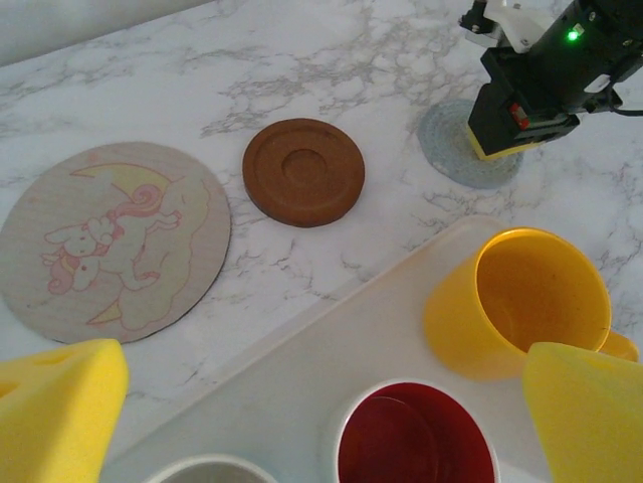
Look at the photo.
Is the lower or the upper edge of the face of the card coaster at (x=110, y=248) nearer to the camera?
lower

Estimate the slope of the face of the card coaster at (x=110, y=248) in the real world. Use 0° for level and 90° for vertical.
0°

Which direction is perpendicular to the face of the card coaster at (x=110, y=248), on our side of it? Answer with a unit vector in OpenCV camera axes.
[0.09, -0.42, -0.90]

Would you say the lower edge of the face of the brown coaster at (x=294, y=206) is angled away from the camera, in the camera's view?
no

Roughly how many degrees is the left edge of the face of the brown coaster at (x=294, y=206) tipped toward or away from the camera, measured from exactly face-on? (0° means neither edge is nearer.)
toward by 3°

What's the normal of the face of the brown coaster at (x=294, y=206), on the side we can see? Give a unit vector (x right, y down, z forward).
[0.10, -0.40, -0.91]

